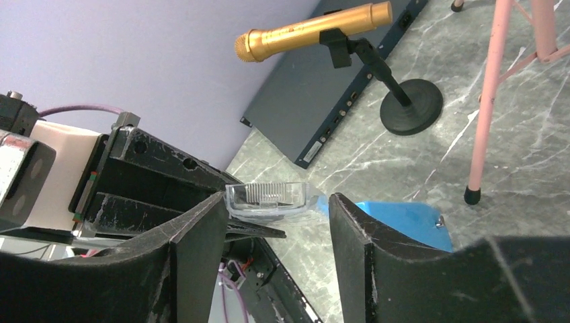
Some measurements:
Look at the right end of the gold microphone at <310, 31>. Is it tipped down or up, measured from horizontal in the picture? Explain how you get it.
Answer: Ends: right <391, 9>; left <235, 52>
Result: up
